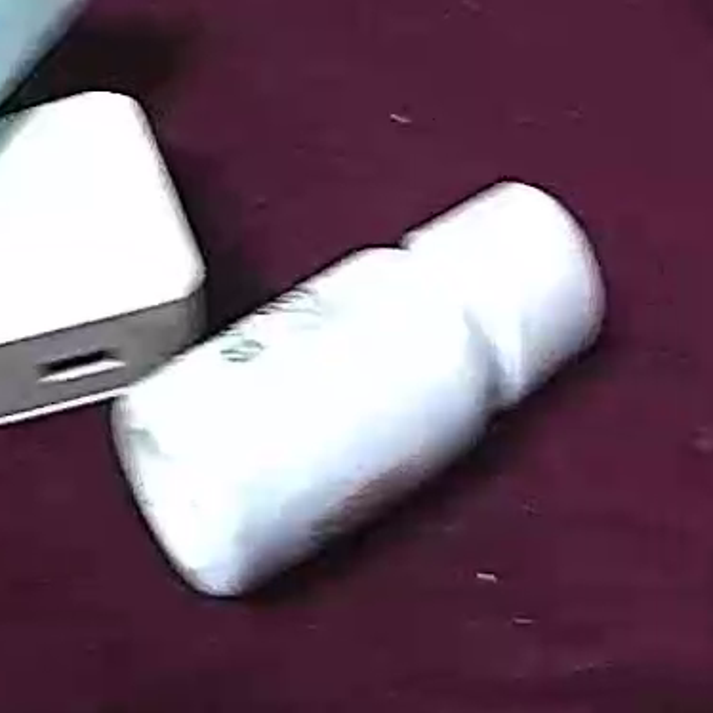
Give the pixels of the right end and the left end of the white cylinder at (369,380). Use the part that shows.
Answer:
(574,218) and (151,530)
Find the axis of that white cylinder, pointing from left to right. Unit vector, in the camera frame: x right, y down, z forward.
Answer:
[0.74, -0.48, 0.46]
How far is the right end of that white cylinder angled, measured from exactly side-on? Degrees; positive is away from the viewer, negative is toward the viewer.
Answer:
29
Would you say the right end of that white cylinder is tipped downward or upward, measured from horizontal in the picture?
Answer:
upward
